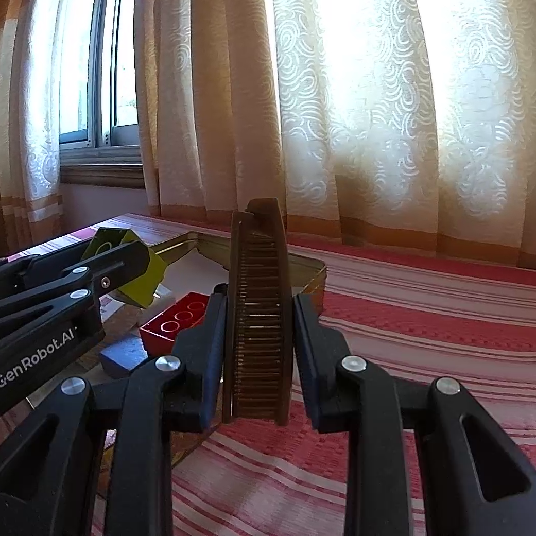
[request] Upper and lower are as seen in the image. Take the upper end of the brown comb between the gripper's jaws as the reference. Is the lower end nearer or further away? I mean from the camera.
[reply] nearer
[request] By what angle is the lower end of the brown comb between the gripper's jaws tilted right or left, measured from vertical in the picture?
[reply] left by 1°
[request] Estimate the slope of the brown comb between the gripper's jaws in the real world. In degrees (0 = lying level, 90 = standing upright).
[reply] 35°
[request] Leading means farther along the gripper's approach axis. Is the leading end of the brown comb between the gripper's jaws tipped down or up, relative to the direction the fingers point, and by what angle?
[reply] up by 37°
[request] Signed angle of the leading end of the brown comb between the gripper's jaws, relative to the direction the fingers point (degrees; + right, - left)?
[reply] 1
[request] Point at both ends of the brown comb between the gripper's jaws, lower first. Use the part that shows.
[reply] [257, 425] and [260, 198]
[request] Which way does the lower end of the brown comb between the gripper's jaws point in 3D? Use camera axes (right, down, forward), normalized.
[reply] [0.00, 0.87, -0.50]
